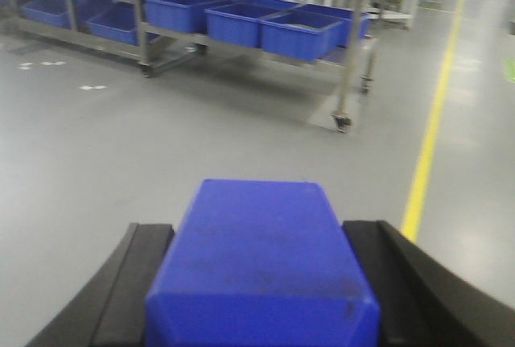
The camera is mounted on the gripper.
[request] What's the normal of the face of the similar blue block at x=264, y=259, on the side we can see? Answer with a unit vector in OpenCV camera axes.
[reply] (0.03, -0.92, -0.38)
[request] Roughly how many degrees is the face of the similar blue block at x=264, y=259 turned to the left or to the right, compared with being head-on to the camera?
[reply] 4 degrees to the right
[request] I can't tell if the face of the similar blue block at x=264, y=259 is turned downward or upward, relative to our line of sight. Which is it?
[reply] upward
